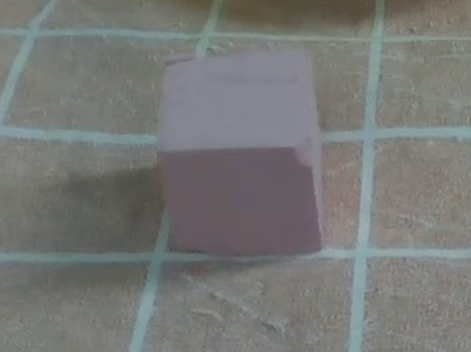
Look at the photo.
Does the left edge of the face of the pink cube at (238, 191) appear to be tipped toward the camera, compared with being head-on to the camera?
Nope.
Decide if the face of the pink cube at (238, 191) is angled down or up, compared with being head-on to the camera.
Down.
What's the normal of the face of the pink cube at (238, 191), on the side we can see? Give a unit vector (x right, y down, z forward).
(-0.10, 0.70, -0.71)
